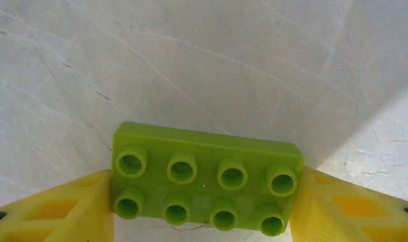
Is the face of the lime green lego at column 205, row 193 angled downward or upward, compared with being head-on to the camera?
downward
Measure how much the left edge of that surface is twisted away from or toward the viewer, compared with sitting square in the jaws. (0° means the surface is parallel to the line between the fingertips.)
1 degree toward the viewer
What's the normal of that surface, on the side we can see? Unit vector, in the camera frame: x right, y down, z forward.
(0.03, 0.31, -0.95)
